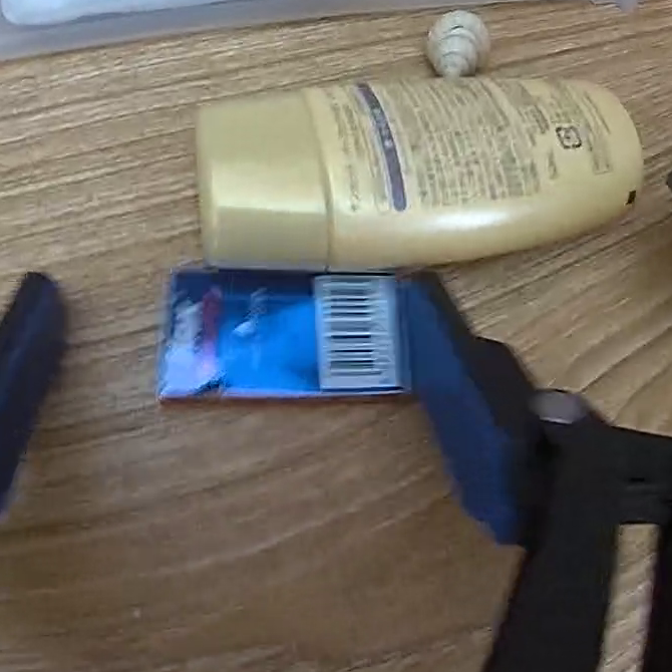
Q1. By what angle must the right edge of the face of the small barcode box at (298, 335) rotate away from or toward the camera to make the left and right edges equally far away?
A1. turn it toward the camera by 6 degrees

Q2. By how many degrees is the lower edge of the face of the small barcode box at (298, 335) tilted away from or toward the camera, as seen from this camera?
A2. toward the camera by 20 degrees

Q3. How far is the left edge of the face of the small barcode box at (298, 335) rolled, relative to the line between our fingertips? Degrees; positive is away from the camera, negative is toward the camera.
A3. 0

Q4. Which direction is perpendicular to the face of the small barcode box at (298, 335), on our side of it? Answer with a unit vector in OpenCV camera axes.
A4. x=0.16, y=-0.34, z=-0.93

